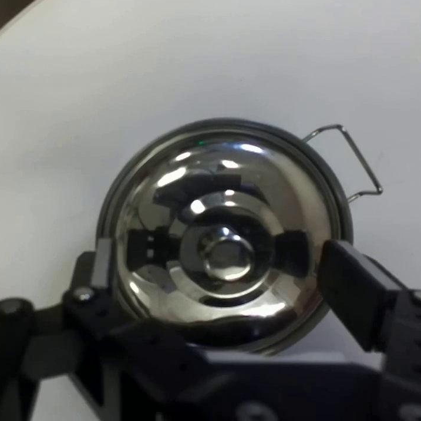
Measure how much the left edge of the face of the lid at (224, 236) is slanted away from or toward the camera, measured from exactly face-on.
toward the camera by 4°

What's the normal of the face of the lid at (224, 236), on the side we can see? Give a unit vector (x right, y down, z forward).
x=0.03, y=-0.01, z=-1.00

